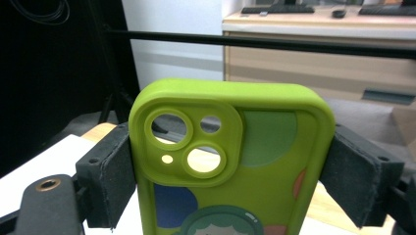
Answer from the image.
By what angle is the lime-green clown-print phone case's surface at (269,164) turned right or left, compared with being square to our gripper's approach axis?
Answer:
0°.
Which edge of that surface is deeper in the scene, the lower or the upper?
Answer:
The lower edge.
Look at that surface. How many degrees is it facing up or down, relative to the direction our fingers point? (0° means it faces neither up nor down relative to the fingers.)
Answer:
Down by 4°.
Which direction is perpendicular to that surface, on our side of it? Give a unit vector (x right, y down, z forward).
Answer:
[0.01, 0.37, -0.93]
